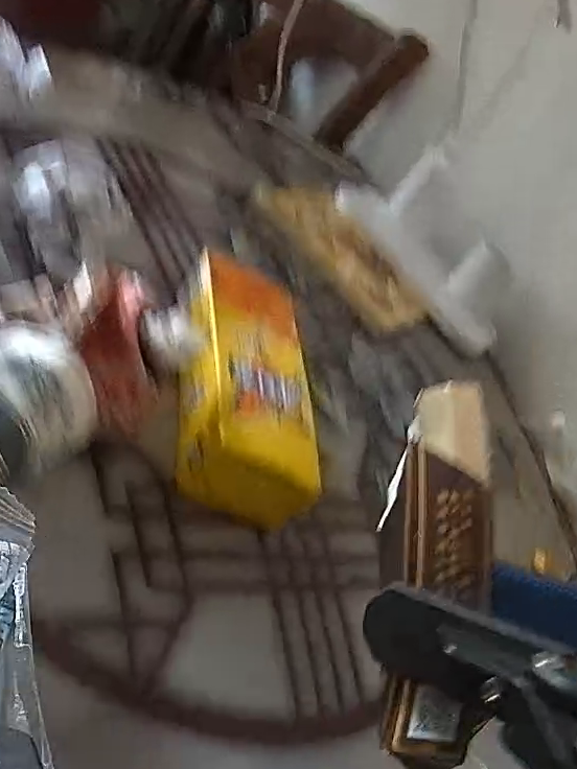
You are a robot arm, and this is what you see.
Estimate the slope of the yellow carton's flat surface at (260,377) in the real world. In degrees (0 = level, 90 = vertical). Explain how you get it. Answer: Normal (right, down, forward): x=0.59, y=-0.62, z=-0.51
Up: x=0.60, y=-0.61, z=-0.52
Result: 1 degree
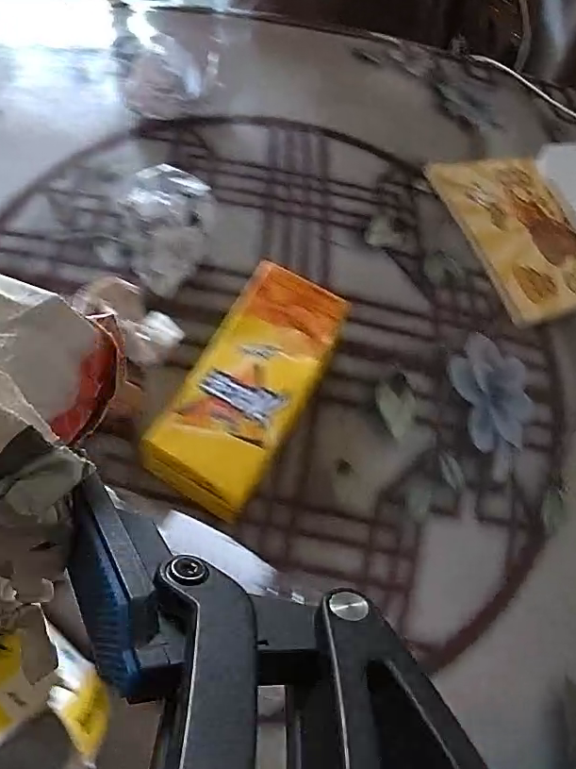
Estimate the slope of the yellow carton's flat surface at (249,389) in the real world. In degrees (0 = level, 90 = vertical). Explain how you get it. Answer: Normal (right, down, forward): x=0.22, y=-0.49, z=-0.84
Up: x=0.23, y=-0.48, z=-0.85
Result: 1 degree
